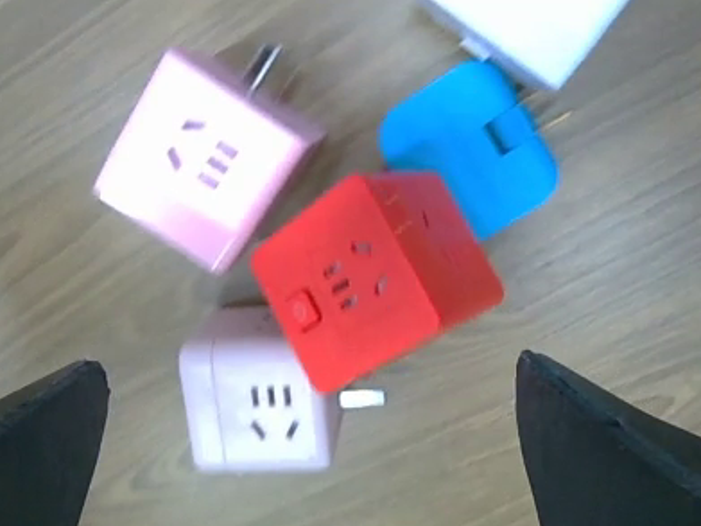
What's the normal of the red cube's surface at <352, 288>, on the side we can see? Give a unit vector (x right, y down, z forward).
[-0.52, 0.13, -0.85]
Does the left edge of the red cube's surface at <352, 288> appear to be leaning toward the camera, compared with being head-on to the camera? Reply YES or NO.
NO
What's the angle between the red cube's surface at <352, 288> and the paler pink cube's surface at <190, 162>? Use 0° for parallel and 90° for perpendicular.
27 deg
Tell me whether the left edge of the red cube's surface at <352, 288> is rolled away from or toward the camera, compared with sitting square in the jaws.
Away from the camera
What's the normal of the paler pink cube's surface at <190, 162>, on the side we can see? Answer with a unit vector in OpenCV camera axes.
[-0.08, 0.22, -0.97]
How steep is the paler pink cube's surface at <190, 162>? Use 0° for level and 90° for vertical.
1 deg
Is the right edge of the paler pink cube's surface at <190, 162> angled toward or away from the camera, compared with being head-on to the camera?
Toward the camera
